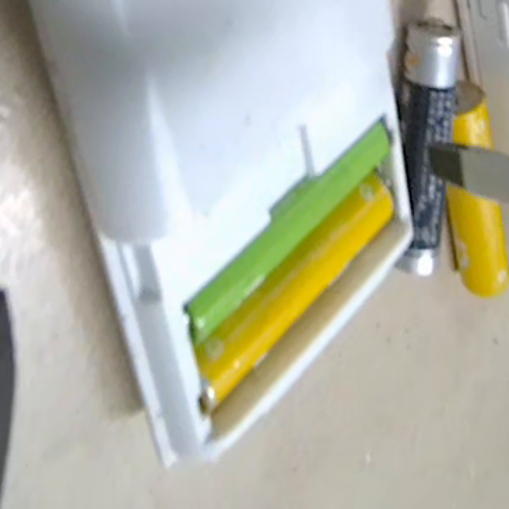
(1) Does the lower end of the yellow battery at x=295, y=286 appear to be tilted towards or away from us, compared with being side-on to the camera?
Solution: Towards.
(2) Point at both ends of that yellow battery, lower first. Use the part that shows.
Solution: x=196, y=393 and x=387, y=186
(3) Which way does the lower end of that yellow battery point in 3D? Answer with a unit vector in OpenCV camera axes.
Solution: x=-0.67, y=0.58, z=-0.46
